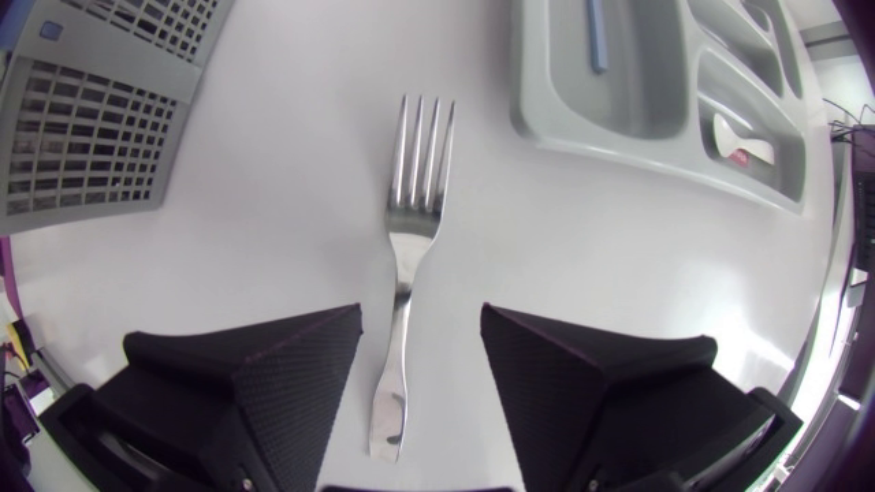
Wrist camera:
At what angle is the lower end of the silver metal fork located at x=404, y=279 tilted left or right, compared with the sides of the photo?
7° left
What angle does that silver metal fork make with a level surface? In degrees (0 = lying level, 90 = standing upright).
1°
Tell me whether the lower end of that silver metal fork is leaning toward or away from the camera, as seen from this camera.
Away
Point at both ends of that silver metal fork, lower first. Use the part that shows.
x=384, y=460 and x=428, y=97
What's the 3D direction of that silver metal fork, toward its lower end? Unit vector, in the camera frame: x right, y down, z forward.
(-0.14, 0.97, 0.19)
